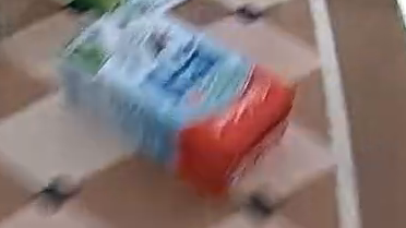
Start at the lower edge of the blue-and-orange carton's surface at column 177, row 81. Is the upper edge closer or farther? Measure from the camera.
farther
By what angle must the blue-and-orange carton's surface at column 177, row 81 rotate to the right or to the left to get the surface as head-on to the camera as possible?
turn it 3 degrees left
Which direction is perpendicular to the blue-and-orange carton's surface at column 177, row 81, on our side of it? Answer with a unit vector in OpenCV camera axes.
x=0.07, y=-0.61, z=-0.79
